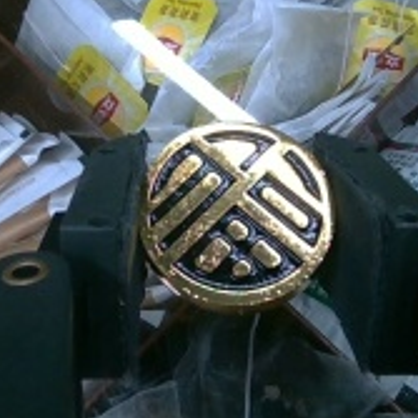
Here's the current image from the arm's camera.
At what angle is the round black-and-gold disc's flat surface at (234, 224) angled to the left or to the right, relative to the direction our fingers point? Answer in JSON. {"direction": "left", "degrees": 8}
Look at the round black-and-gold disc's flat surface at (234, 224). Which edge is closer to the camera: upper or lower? the lower edge
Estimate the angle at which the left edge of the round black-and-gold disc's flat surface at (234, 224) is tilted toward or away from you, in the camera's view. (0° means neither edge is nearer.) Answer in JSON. {"direction": "none", "degrees": 0}
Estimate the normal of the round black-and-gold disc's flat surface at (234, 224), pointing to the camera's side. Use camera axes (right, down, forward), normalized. [-0.05, -0.29, -0.95]
